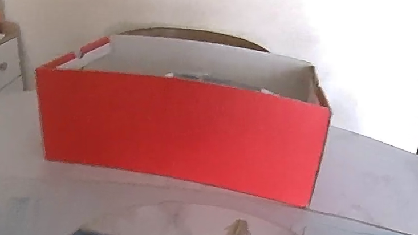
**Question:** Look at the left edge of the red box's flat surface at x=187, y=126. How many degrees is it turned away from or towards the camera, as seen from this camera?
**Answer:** away by 13°

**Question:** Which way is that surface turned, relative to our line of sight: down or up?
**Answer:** down

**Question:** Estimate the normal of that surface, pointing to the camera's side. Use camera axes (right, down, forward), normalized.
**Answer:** [-0.16, 0.37, -0.92]

